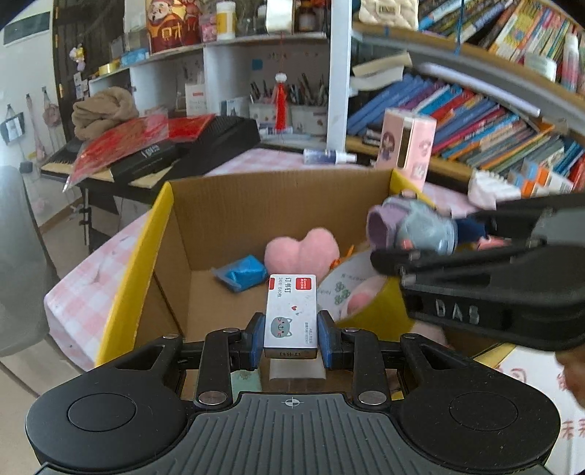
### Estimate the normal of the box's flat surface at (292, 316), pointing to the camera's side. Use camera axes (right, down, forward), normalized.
[-0.05, -0.75, -0.66]

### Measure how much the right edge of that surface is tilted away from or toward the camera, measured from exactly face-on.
3° toward the camera

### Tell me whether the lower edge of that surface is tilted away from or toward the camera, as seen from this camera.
toward the camera

